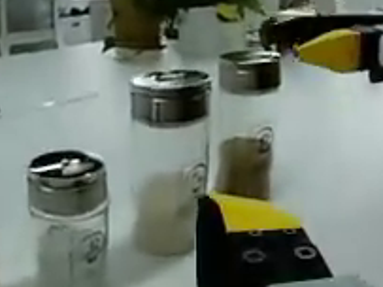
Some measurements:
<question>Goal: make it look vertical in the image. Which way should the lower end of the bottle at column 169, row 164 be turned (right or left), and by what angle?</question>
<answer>turn it 2° right</answer>
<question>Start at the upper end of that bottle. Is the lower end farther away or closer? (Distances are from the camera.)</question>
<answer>farther away</answer>
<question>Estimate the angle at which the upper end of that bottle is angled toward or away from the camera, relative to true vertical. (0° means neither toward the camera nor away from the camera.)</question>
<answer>2° away from the camera</answer>
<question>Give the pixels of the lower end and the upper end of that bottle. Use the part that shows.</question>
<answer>column 162, row 255 and column 170, row 71</answer>
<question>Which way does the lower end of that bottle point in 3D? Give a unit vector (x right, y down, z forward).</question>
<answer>[-0.01, 0.94, 0.34]</answer>
